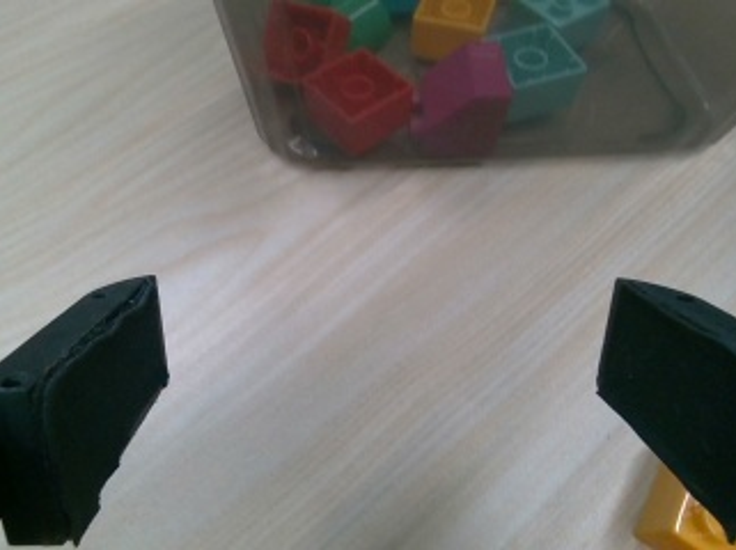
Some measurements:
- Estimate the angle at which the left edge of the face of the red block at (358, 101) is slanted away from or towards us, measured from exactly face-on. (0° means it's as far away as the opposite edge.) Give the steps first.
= Normal (right, down, forward): (0.03, 0.89, -0.45)
Result: Towards us by 3°
